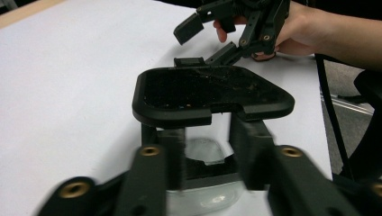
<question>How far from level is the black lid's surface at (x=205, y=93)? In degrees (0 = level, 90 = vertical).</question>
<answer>16°.</answer>
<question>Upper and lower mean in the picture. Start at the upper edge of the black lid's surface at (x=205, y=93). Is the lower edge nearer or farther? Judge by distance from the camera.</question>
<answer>Nearer.</answer>
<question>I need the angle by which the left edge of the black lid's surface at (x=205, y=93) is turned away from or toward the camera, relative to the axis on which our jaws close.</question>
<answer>Toward by 1°.</answer>
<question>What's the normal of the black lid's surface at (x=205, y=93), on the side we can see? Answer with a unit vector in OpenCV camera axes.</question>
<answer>x=0.01, y=-0.83, z=-0.56</answer>
